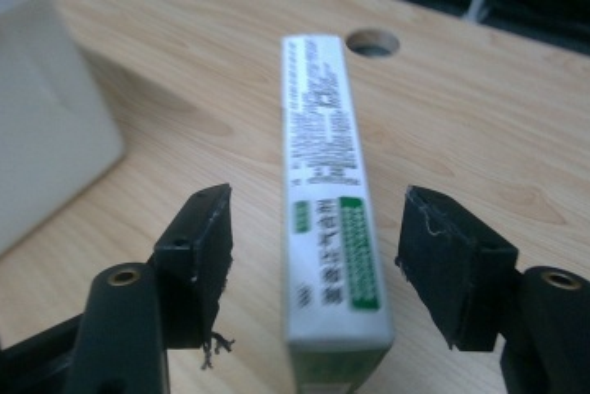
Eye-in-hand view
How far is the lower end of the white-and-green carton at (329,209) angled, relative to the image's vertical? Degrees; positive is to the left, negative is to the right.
-5
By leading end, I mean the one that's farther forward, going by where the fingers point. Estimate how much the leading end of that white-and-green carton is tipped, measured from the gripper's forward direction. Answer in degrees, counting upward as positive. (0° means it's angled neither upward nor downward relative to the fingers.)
38
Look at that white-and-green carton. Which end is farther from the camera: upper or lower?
upper
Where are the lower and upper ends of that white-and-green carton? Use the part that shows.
(345,393) and (313,33)
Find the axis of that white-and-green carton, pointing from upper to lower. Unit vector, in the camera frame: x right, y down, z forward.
(0.02, 0.82, -0.57)
